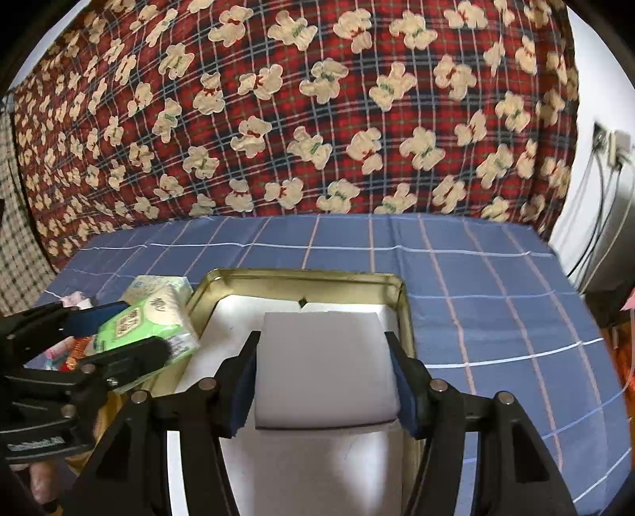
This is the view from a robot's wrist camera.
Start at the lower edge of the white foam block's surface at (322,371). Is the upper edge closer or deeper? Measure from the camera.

deeper

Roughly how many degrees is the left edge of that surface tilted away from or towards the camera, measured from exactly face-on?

3° towards

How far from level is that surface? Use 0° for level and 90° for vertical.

8°

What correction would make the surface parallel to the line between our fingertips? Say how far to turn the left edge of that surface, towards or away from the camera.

turn it 2° away from the camera

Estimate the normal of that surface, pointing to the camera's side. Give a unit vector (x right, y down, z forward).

[0.03, -0.84, -0.53]

